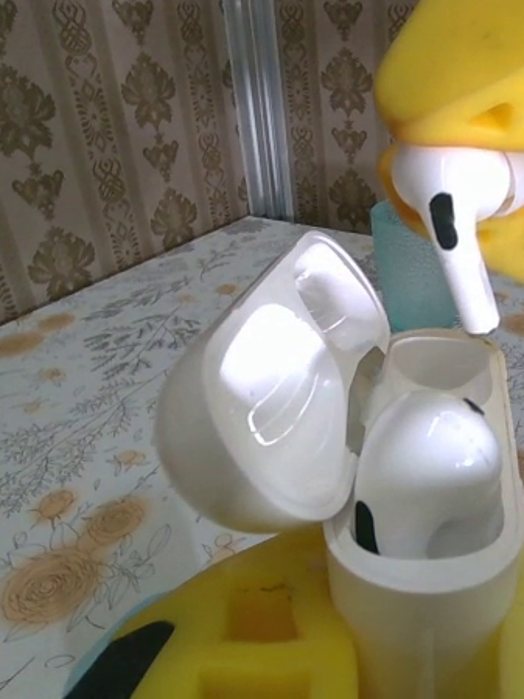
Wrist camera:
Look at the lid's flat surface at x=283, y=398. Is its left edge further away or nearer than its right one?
nearer
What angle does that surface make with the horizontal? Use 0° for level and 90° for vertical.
52 degrees
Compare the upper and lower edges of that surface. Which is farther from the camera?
upper
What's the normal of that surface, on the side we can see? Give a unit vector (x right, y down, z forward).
[0.69, -0.54, -0.48]
